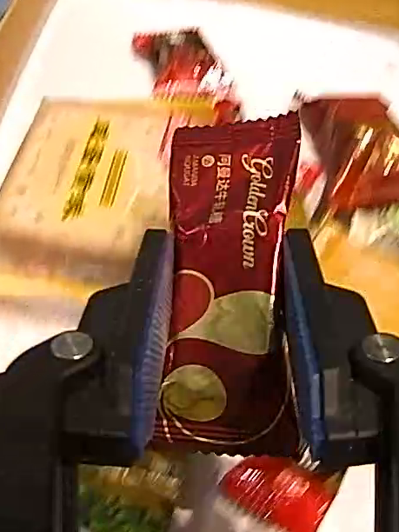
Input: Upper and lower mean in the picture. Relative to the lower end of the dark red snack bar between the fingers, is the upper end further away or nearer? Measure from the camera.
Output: further away
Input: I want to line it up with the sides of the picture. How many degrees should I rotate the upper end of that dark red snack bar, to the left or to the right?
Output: turn it 1° right
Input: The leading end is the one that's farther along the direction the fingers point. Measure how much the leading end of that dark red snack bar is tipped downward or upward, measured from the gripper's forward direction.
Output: 38° up
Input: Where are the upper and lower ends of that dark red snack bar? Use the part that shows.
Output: (225, 113) and (229, 457)
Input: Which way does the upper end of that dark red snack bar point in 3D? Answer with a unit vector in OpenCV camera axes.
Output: (0.01, -0.94, 0.34)
